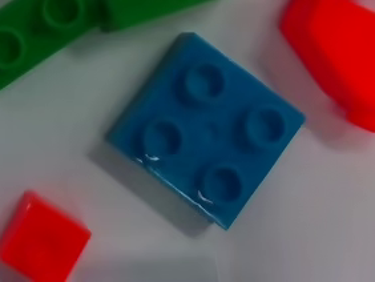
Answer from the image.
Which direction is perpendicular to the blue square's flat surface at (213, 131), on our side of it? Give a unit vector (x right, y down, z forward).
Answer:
(0.24, 0.07, -0.97)
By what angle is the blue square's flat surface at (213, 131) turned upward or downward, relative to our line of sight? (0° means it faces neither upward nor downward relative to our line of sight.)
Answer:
4 degrees down.
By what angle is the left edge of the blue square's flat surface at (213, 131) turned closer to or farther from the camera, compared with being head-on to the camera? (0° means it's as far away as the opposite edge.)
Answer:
16 degrees closer.
